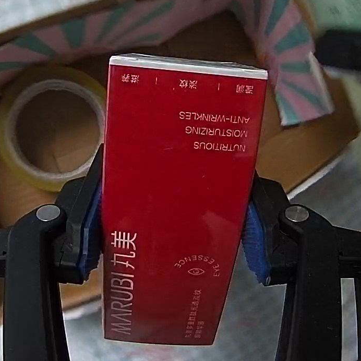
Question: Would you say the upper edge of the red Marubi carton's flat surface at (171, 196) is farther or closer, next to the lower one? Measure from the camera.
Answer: Closer

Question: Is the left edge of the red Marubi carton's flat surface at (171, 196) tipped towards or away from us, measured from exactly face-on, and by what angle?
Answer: 1° towards us

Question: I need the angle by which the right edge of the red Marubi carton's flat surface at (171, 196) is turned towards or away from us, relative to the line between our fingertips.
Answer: 0°

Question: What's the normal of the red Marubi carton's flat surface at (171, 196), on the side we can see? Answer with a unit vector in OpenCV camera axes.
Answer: [0.04, 0.39, -0.92]

